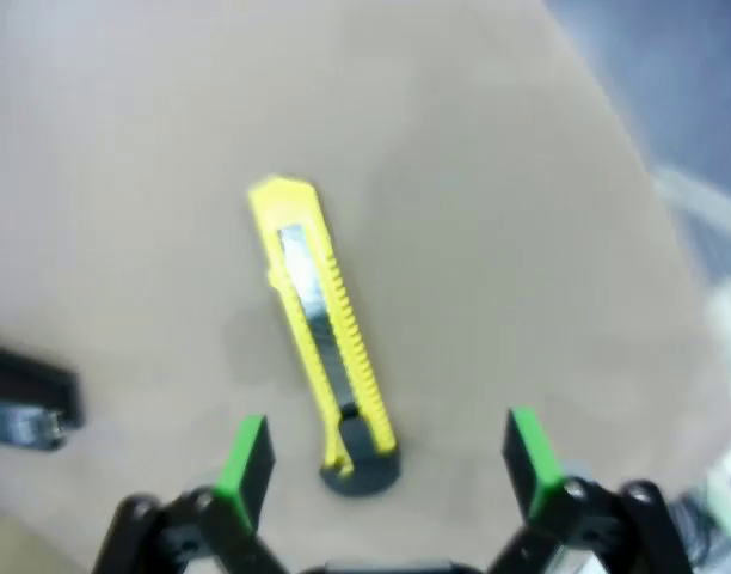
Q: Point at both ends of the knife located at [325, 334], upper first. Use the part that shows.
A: [280, 173] and [376, 493]
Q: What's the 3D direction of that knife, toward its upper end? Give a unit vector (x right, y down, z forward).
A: (-0.24, -0.94, -0.25)
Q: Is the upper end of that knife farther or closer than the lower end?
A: Closer.
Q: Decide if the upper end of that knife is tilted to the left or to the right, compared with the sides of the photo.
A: Left.
